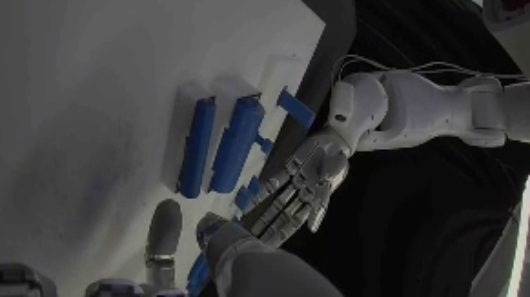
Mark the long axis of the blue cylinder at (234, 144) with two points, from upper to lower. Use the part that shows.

(254, 97) and (216, 191)

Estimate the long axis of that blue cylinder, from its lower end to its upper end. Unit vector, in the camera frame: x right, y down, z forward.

[0.47, -0.80, -0.36]

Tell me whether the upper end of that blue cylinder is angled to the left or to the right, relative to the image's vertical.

right

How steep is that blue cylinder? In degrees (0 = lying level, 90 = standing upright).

2°

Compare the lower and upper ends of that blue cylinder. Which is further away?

lower

